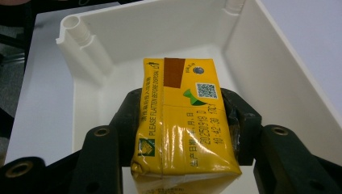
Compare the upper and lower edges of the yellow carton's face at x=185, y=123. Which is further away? upper
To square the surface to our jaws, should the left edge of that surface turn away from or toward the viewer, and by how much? turn it away from the viewer by 1 degree
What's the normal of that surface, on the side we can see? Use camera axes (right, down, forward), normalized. (0.03, -0.53, -0.84)
